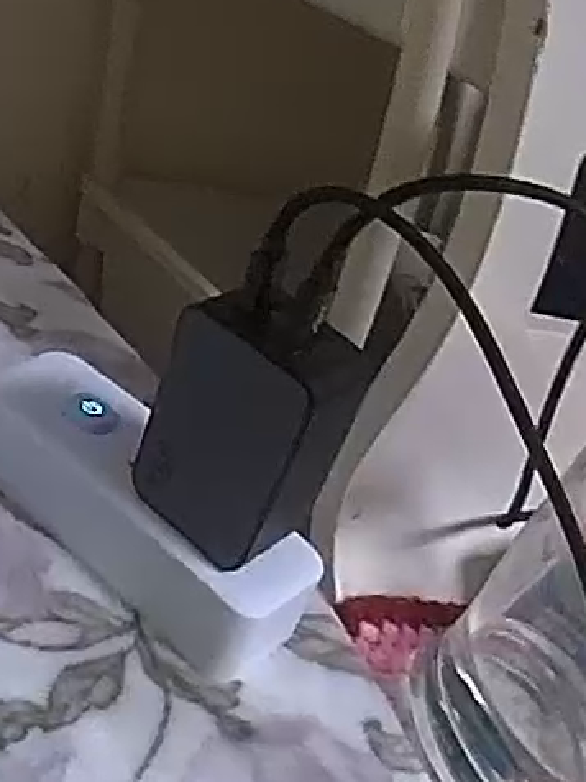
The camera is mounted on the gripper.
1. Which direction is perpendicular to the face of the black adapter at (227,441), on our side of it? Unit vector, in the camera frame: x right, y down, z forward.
[-0.46, 0.30, -0.84]
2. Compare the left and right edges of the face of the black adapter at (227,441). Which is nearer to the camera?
right
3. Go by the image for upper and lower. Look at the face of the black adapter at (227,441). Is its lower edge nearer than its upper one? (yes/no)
no
